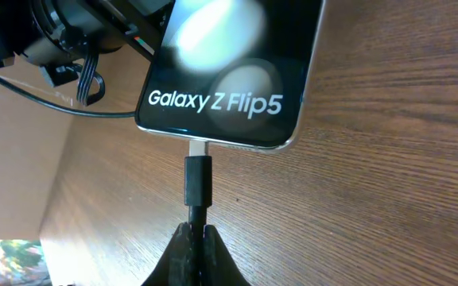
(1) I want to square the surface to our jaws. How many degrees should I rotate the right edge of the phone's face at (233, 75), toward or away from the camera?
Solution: Turn it away from the camera by 29°.
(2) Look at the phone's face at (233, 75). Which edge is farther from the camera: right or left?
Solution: Left.
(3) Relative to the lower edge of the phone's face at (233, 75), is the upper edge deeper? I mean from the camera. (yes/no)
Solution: Yes.
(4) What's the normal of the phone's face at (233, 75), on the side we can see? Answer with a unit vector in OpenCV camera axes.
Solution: (-0.39, -0.25, -0.89)
